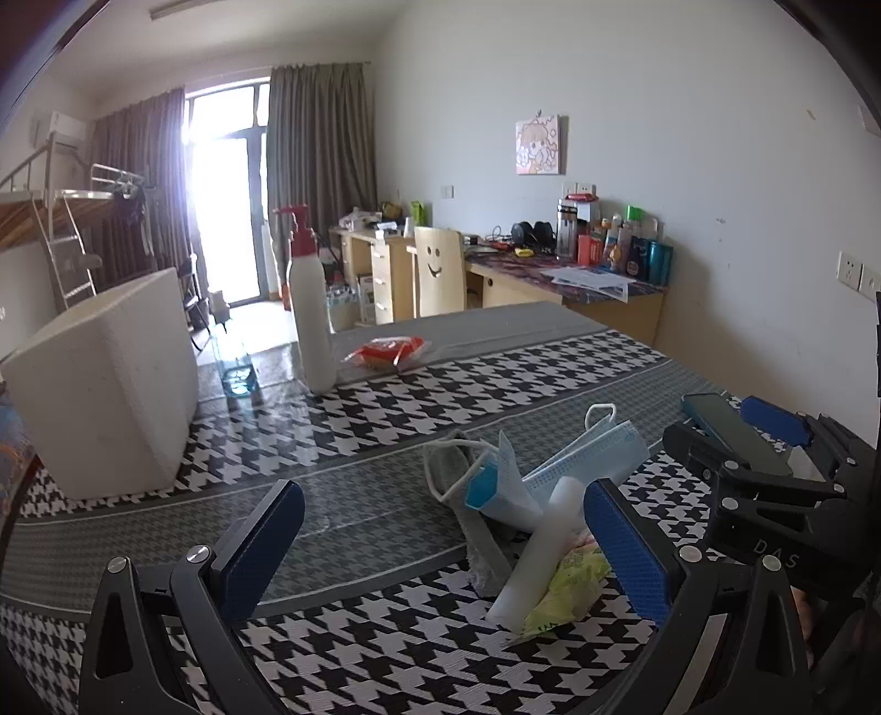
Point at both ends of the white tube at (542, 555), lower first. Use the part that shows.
(501, 627) and (576, 479)

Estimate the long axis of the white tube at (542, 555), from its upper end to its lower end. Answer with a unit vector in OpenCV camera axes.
x=-0.55, y=0.37, z=-0.75

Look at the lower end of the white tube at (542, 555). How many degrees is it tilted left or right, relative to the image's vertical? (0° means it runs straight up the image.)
left by 27 degrees

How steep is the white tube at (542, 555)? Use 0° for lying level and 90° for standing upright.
0 degrees

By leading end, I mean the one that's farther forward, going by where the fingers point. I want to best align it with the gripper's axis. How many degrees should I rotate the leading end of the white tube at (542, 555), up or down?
turn it down by 16 degrees

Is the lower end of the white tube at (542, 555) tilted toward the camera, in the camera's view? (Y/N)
Y

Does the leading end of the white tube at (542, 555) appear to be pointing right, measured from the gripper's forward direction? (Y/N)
Y

